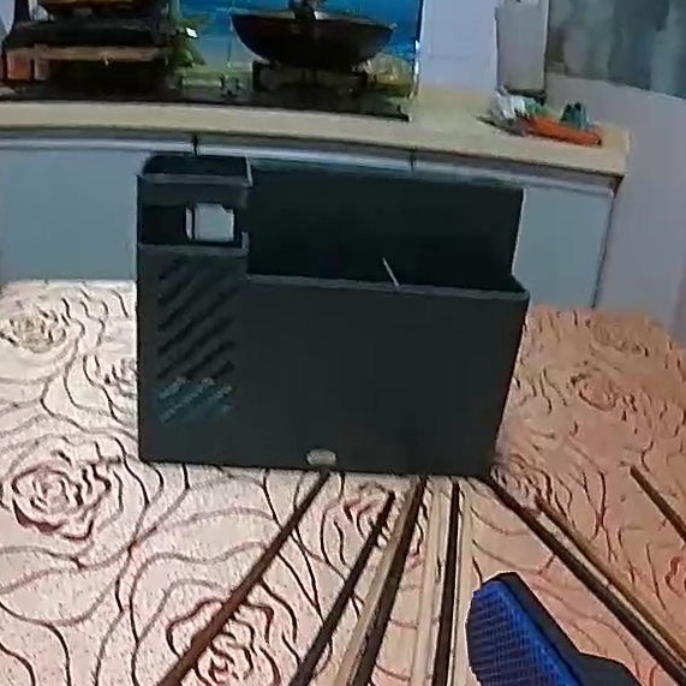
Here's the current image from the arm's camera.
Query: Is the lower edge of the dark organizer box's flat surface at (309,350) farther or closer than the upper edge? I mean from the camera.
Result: Farther
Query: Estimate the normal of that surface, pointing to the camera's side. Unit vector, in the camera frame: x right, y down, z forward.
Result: (0.11, 0.42, -0.90)
